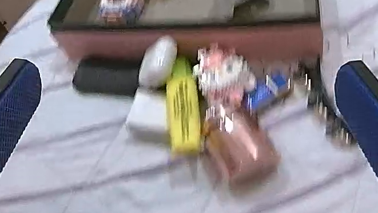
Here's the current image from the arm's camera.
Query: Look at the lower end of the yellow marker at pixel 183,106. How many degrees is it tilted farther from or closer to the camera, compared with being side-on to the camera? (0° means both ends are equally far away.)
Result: closer to the camera by 43 degrees
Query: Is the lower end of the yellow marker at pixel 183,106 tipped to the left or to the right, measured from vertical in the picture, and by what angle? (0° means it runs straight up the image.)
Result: to the right by 3 degrees
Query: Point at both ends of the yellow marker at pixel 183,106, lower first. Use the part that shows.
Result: 186,155 and 181,57
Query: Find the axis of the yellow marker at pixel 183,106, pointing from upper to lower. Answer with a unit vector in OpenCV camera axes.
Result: [0.04, 0.75, -0.66]
